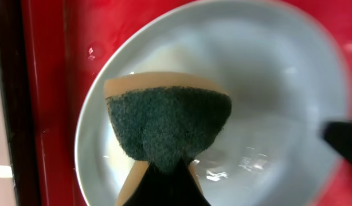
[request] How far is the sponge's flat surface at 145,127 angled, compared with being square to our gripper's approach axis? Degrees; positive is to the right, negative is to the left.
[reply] -5
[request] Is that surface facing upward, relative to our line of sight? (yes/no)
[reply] no
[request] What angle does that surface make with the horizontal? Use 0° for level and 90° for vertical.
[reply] 15 degrees
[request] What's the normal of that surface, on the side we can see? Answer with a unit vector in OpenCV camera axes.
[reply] [-0.04, 0.20, -0.98]
